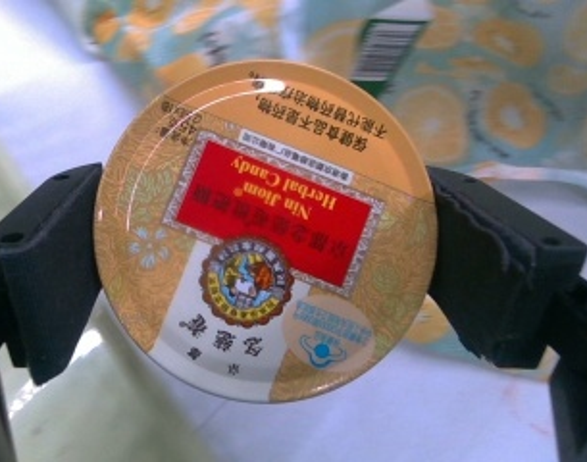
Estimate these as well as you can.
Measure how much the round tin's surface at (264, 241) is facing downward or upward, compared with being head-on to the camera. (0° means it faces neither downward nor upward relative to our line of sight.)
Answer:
2 deg up
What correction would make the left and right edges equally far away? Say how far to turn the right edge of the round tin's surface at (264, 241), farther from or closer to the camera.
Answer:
Turn it 5 deg closer to the camera
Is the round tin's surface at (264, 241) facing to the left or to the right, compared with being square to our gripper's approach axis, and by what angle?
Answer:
0 deg
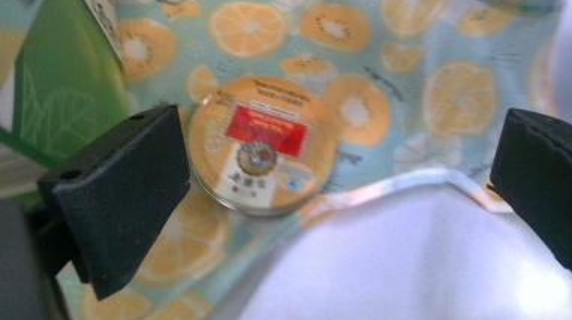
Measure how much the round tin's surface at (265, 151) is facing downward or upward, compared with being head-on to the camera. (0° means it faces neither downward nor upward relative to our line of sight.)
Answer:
22 deg up
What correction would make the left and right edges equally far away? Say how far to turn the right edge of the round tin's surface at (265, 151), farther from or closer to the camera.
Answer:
Turn it 2 deg closer to the camera
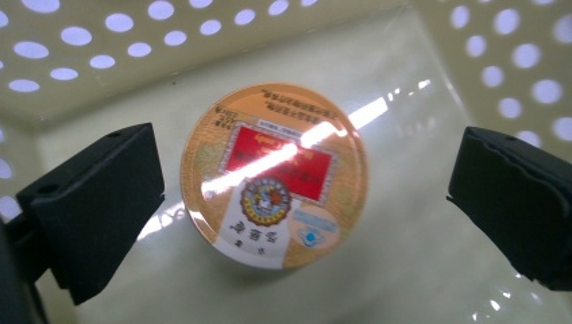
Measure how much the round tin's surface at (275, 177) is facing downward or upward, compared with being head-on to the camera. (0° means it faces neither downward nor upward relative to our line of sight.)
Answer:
8 deg up
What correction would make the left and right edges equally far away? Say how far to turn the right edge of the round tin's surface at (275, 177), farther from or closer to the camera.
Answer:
Turn it 1 deg closer to the camera
